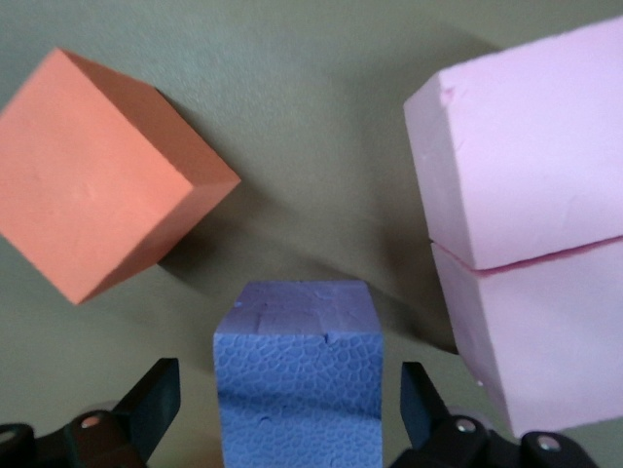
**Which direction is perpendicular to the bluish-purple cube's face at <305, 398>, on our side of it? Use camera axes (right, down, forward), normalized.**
(-0.05, 0.17, -0.98)

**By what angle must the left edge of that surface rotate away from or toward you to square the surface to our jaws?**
Turn it 2 deg toward me

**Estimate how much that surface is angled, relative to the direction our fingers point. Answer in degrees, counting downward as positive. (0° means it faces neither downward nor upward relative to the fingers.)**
6

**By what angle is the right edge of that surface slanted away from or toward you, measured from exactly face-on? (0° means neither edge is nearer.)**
4 deg toward me

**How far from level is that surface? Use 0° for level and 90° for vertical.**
1 deg

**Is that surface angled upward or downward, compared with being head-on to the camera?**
Downward

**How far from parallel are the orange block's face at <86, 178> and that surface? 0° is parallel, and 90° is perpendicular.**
1 deg

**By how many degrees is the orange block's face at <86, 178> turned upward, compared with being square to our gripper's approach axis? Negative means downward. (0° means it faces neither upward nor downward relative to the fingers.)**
-6

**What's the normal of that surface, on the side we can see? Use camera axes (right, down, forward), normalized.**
(-0.07, 0.19, -0.98)

